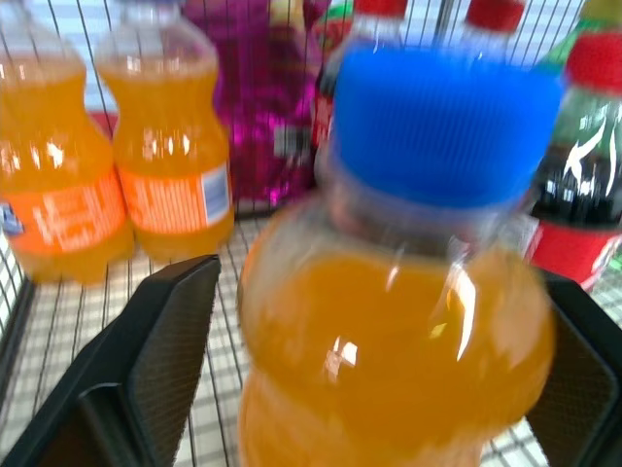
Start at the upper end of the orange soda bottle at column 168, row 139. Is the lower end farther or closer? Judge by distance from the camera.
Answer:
Farther
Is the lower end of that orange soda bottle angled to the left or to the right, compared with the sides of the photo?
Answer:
Right
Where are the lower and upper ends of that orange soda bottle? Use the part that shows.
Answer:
column 189, row 257 and column 144, row 0
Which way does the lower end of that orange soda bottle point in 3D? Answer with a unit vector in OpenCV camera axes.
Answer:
x=0.02, y=0.90, z=0.43
